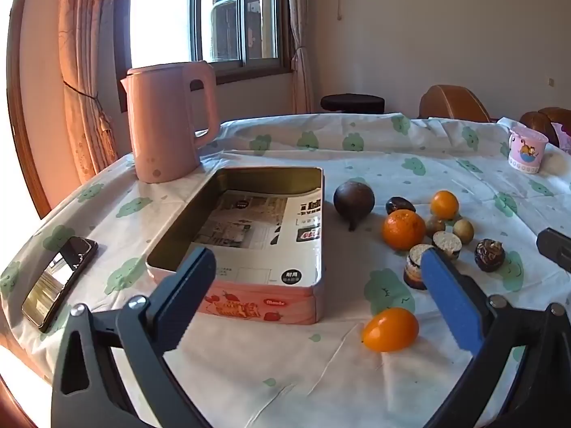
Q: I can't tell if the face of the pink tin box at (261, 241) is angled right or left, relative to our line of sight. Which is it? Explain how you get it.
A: Normal (right, down, forward): x=-0.09, y=-0.82, z=-0.57
Result: left
